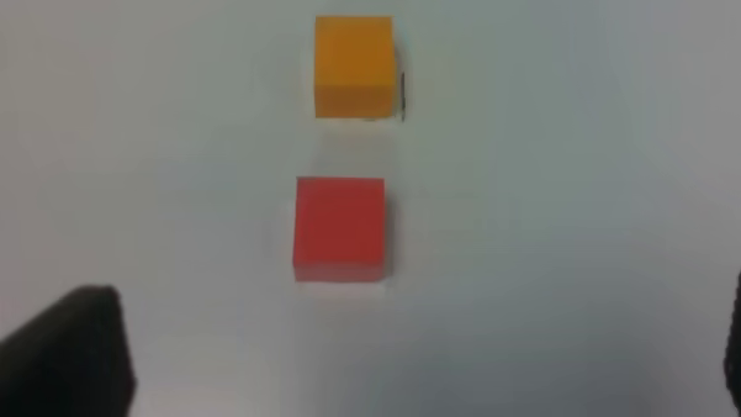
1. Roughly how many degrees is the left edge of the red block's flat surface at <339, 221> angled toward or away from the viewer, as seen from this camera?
toward by 1 deg
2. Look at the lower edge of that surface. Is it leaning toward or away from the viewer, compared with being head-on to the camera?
toward
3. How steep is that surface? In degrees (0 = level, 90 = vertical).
4 deg
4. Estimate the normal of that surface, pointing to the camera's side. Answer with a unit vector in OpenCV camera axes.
[0.05, -0.28, -0.96]
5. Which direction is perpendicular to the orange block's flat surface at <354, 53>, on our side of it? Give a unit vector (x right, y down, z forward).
[0.03, -0.31, -0.95]
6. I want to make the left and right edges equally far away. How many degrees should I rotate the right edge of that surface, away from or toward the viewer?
turn it toward the viewer by 1 deg
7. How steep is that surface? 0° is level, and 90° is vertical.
2 deg
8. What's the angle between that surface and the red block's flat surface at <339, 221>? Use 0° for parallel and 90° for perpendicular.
2 deg
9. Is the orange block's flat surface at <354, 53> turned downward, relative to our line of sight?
nope
